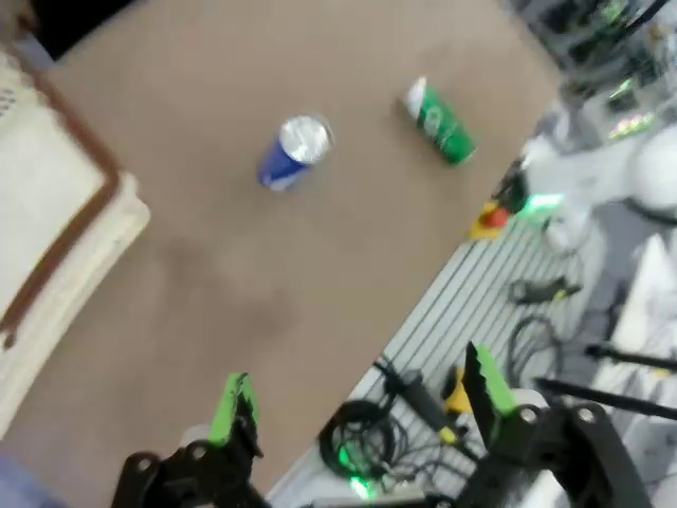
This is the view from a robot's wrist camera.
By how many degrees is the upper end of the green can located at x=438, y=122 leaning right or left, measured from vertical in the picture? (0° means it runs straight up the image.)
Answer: left by 38°
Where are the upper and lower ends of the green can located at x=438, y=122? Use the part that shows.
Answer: x=408, y=86 and x=466, y=160
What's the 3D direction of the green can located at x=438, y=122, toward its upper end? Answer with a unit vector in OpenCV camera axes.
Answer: (-0.65, -0.73, -0.20)
